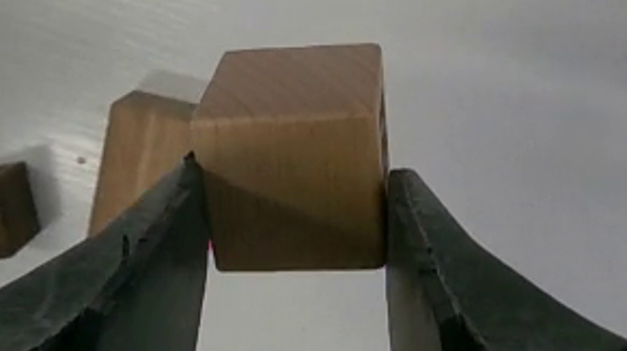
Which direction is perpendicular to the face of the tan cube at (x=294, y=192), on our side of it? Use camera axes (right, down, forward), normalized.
[-0.10, 0.53, -0.84]
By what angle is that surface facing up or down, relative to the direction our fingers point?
Up by 24°
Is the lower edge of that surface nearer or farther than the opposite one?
Farther
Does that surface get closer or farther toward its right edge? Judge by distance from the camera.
Closer
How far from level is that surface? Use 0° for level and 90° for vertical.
18°
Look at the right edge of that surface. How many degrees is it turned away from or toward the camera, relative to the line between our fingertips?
Toward by 4°
